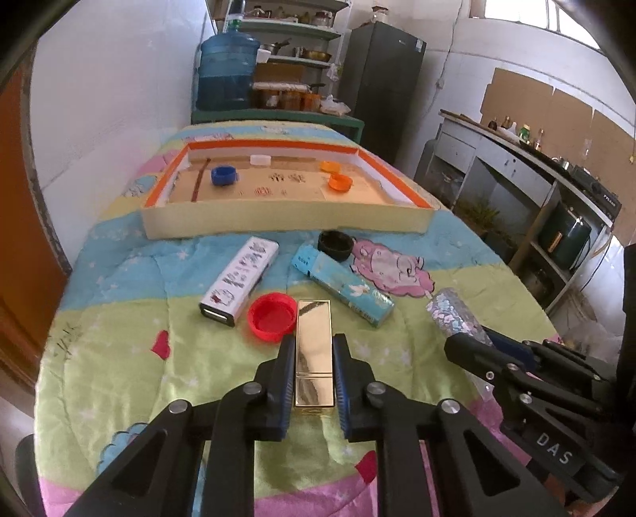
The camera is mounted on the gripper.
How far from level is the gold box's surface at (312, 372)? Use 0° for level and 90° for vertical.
14 degrees
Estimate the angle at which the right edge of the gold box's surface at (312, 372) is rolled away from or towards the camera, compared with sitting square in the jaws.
4 degrees towards
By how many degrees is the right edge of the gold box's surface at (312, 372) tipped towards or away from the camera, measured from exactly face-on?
4 degrees towards
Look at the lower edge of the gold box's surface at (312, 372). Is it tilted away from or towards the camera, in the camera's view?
towards
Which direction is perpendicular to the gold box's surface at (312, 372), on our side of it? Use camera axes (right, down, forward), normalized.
x=-0.04, y=-0.68, z=-0.73
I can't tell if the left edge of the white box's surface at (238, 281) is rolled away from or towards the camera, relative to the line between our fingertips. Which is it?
towards
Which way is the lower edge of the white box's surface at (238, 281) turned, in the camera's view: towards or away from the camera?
towards
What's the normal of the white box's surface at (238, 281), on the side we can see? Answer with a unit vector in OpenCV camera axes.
x=0.17, y=-0.76, z=-0.62
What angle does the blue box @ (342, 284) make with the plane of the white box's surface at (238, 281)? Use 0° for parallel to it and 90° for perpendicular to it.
1 degree
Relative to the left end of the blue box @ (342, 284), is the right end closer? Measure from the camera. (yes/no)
yes
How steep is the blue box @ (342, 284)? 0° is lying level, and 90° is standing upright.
2 degrees
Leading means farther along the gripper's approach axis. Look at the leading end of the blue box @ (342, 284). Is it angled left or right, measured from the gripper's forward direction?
left
